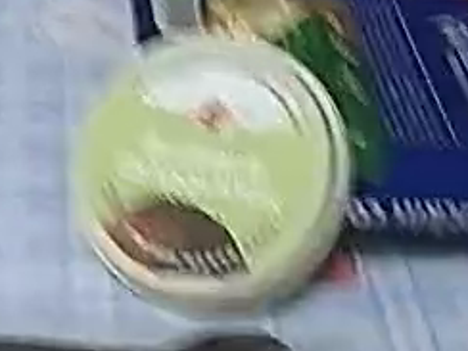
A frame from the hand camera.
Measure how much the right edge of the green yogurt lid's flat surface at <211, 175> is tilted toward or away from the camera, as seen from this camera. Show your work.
Normal (right, down, forward): (-0.13, -0.12, -0.98)
Result: toward by 9°
